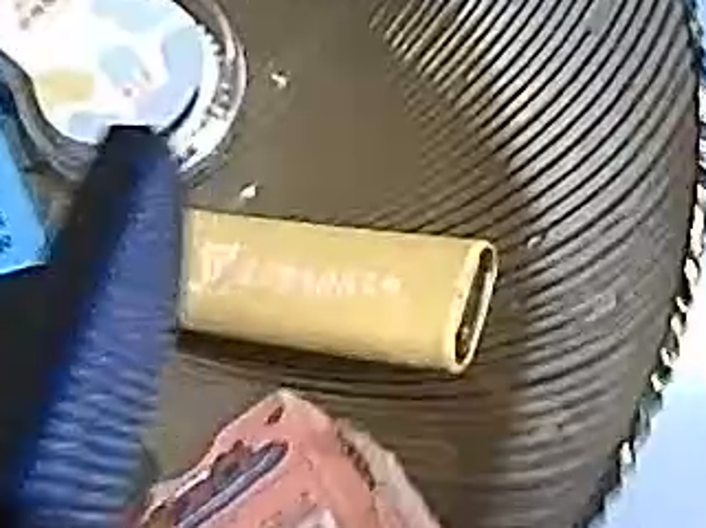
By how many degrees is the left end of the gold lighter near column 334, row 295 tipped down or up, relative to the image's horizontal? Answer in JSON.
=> {"direction": "up", "degrees": 9}
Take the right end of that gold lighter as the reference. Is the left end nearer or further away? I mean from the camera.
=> further away
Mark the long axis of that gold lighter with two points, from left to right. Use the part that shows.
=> column 178, row 267 and column 491, row 319
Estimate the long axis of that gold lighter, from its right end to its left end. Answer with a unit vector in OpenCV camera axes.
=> (-0.89, -0.13, 0.44)
